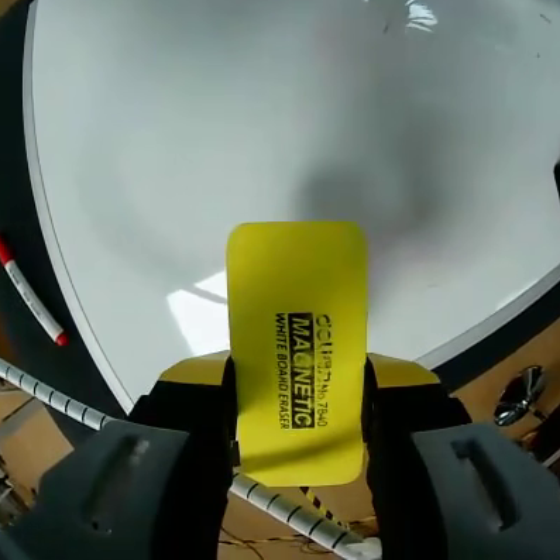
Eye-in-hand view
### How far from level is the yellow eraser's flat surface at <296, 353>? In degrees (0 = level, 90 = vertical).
10°

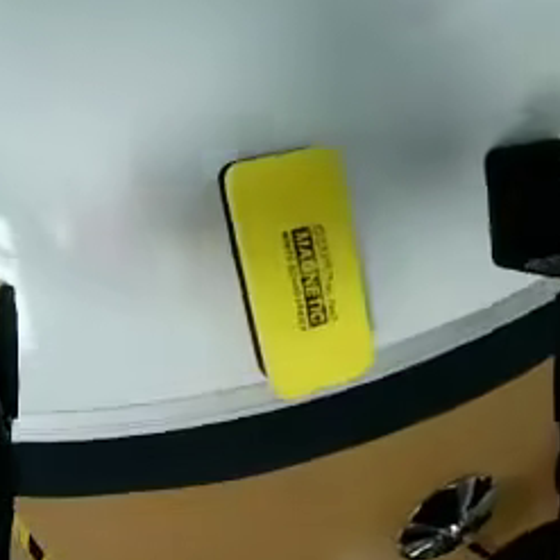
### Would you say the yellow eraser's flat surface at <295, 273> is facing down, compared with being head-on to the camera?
yes

